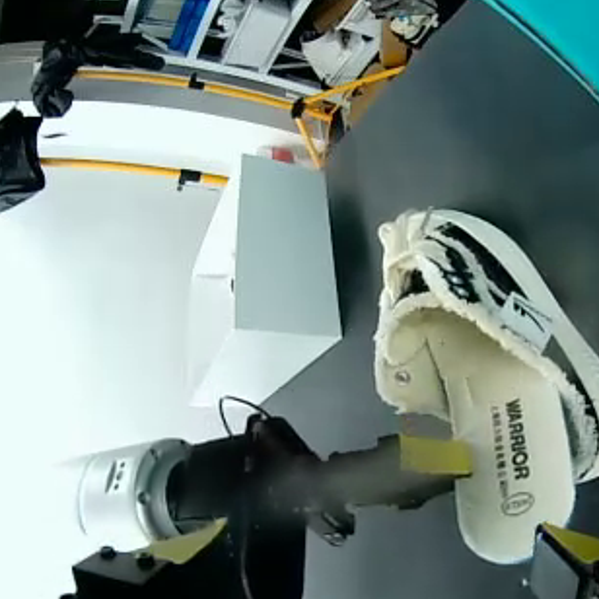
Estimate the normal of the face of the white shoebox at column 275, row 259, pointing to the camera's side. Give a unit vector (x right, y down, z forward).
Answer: (0.42, -0.44, -0.79)
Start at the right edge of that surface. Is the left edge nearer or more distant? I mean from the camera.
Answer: Nearer.
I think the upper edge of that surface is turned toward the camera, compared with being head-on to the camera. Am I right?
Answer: Nope.
